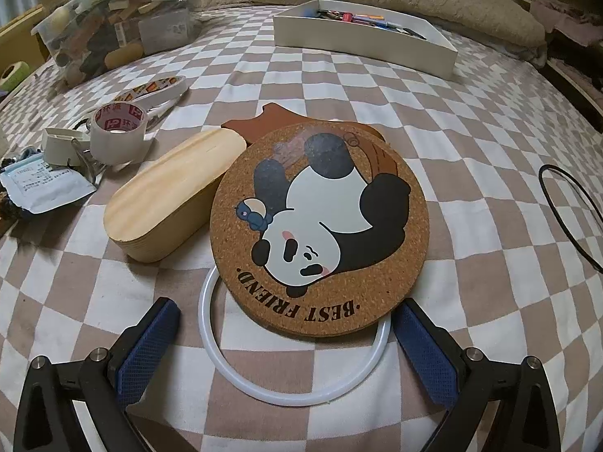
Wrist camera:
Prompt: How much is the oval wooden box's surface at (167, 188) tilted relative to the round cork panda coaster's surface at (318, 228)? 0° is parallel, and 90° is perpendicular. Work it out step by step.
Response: Normal (right, down, forward): [0.04, -0.53, -0.84]
Other normal: [-0.06, -0.29, -0.96]
Result: 17 degrees.

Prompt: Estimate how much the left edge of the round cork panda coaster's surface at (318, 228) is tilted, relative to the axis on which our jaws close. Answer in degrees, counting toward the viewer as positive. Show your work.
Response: Normal (right, down, forward): [-0.06, -0.29, -0.96]
Line between the fingertips: [1.00, 0.00, 0.06]
Result: -6

